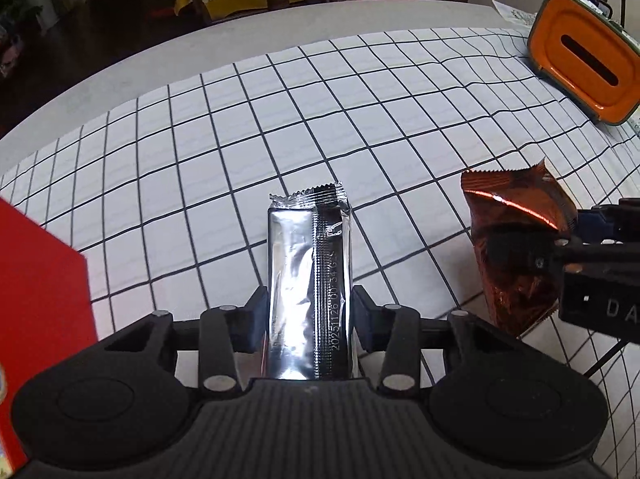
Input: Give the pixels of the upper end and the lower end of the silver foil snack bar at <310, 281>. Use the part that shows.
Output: <314, 181> and <307, 380>
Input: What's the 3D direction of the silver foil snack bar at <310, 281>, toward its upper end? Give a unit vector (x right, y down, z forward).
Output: (0.02, -0.92, 0.40)
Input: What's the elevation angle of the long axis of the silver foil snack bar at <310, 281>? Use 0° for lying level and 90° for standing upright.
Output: 1°
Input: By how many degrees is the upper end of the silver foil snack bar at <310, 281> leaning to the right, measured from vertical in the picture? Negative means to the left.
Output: 2
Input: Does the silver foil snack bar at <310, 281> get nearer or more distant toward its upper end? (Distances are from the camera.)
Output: more distant
